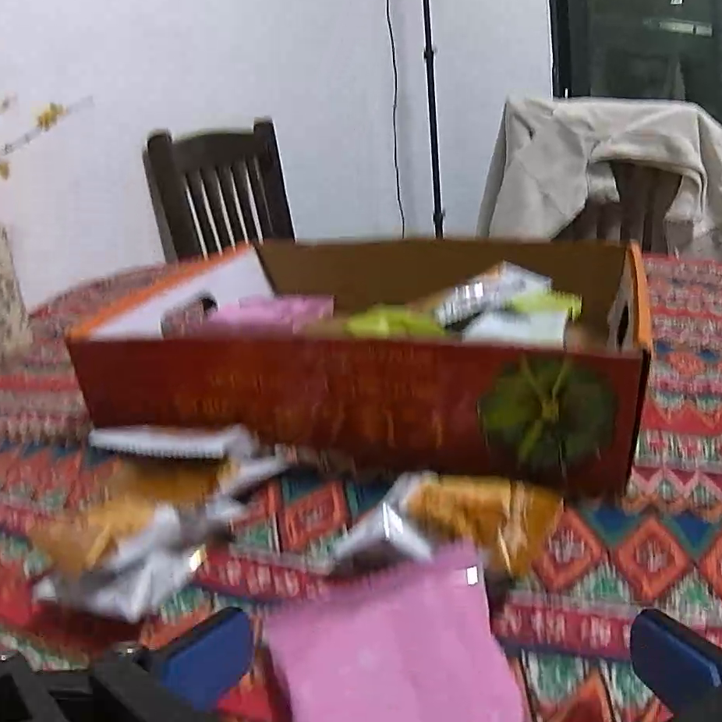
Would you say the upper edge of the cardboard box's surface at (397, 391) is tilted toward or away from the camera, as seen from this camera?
toward
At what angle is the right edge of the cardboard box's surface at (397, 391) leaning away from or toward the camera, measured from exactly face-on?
toward by 22 degrees
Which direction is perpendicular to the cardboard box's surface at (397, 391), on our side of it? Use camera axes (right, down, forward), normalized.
(-0.38, 0.42, -0.82)
